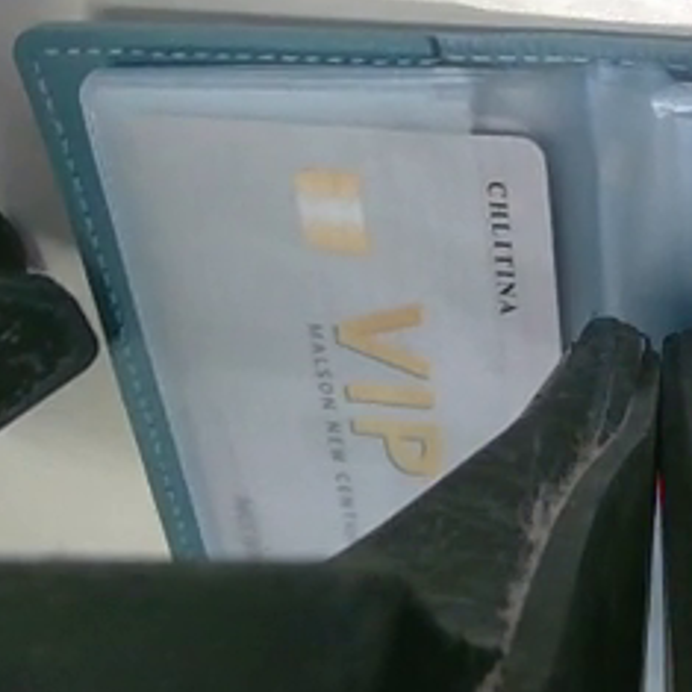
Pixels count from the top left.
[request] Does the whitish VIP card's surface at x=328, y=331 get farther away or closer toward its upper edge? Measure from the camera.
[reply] Closer
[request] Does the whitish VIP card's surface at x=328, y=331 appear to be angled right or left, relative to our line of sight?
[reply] Left
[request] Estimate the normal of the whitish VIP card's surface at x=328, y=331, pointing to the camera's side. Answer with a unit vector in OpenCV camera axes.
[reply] x=-0.47, y=0.49, z=-0.73
